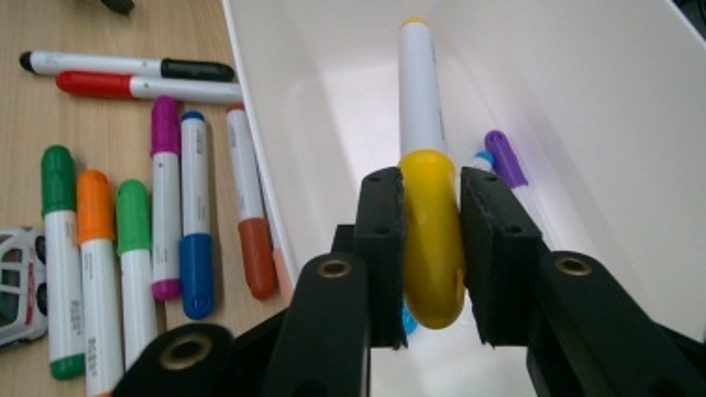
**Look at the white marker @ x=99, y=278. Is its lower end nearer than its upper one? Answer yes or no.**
Yes.

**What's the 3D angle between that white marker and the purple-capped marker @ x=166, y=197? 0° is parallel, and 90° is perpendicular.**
6 degrees.

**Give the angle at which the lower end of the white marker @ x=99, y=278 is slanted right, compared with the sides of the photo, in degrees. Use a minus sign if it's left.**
3

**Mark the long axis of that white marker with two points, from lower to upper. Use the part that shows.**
x=104, y=395 and x=93, y=171

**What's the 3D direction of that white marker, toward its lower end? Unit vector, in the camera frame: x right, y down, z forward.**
x=0.29, y=0.88, z=-0.37

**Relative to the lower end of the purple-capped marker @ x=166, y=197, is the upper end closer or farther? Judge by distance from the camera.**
Farther.

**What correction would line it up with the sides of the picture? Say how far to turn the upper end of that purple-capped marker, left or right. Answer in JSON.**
{"turn": "none", "degrees": 0}

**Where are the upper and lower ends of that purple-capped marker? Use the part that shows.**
x=165, y=96 and x=167, y=299

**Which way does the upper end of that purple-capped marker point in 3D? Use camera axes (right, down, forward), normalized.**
x=-0.19, y=-0.92, z=0.35

